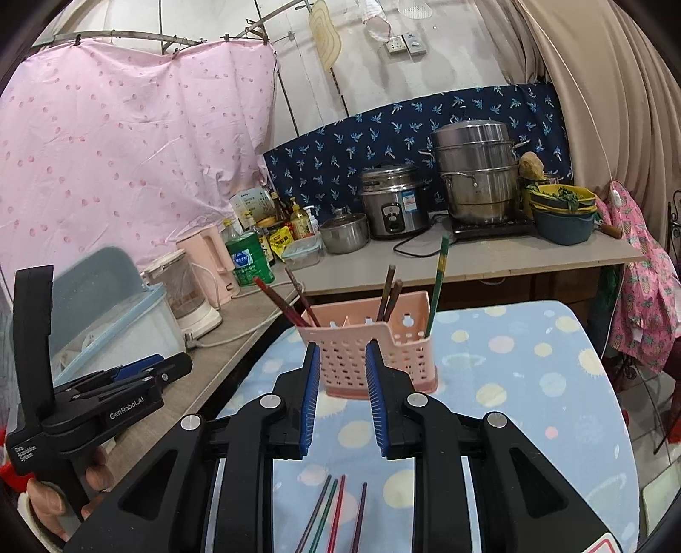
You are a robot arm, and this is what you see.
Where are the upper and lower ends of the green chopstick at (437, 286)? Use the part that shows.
(446, 234) and (426, 338)
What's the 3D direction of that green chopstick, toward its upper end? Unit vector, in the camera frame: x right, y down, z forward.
[-0.06, -0.82, -0.56]
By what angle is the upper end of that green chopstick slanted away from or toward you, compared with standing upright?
toward by 8°
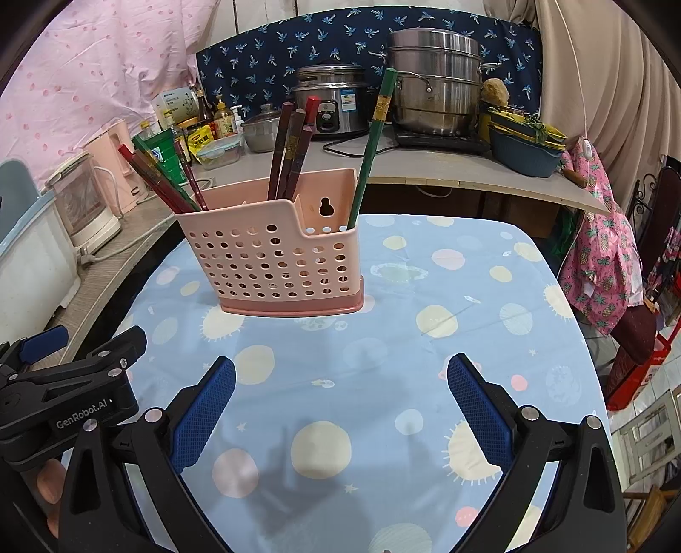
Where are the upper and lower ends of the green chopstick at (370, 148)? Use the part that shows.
(392, 68) and (349, 229)
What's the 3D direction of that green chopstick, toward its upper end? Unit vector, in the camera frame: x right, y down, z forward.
[0.16, -0.62, -0.76]
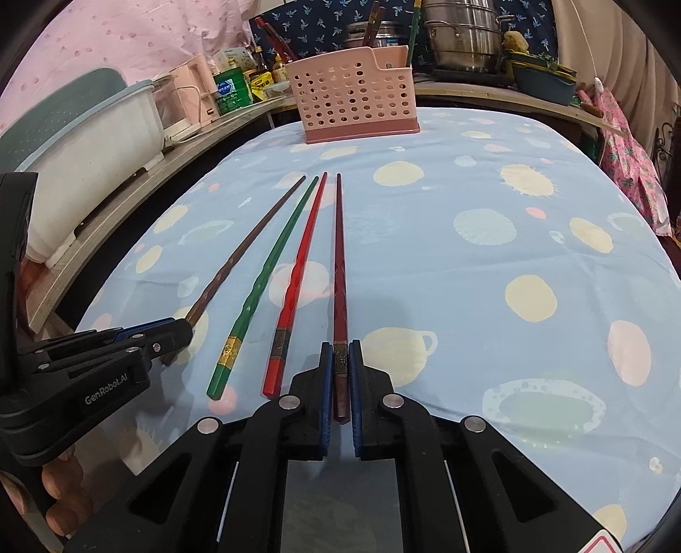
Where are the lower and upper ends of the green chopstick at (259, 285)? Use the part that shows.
(211, 398) and (317, 176)
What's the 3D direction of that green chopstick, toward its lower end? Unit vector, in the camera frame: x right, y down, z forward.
[-0.19, 0.73, -0.66]
